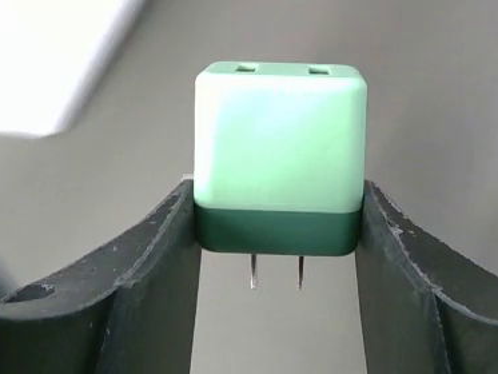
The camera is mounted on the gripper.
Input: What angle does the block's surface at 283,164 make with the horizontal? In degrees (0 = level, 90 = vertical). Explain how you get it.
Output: Normal (right, down, forward): x=-0.13, y=0.28, z=-0.95
Up: x=-0.41, y=-0.07, z=-0.91
Result: 26°.
